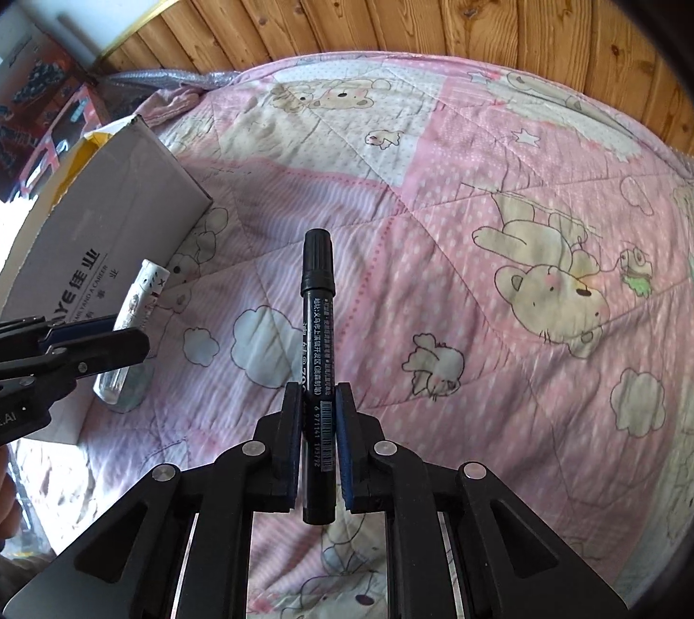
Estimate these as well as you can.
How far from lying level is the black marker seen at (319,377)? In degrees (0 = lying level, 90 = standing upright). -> 0 degrees.
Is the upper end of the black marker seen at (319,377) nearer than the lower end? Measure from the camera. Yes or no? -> No.
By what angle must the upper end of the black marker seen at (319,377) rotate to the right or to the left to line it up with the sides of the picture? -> 0 degrees.
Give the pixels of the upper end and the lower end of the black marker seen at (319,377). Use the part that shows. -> (318,228) and (319,524)
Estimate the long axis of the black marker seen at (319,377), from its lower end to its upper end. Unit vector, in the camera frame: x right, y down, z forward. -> [-0.04, -0.93, 0.38]
